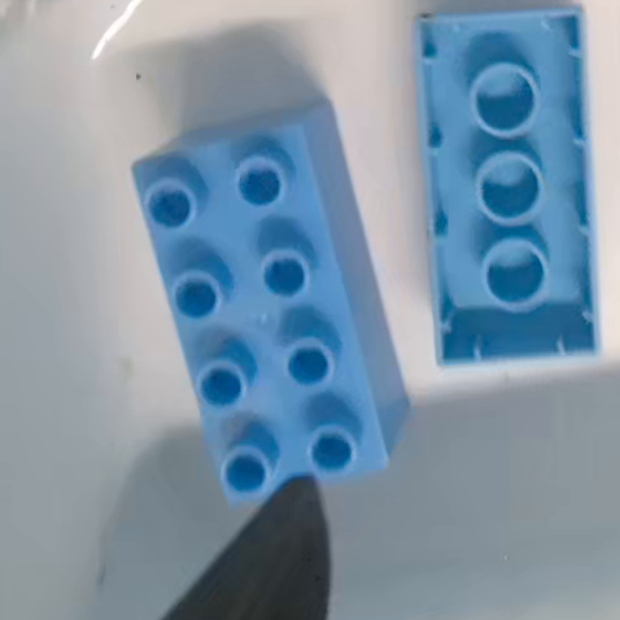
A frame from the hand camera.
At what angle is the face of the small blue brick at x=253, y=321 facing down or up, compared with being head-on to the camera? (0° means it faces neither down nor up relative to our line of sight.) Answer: down by 24 degrees
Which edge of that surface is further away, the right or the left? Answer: the left edge
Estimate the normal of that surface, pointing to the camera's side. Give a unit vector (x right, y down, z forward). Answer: x=-0.25, y=0.38, z=-0.89
